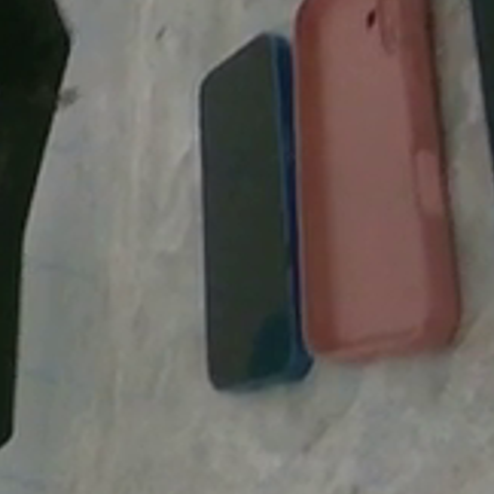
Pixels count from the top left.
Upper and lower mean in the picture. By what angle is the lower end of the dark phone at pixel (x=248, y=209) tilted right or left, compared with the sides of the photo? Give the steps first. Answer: Ends: lower (x=253, y=393); upper (x=242, y=34)
Result: 2° right.
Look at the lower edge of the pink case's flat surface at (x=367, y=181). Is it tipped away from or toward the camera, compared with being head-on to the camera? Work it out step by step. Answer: Normal (right, down, forward): x=-0.89, y=-0.16, z=-0.43
Result: Toward.
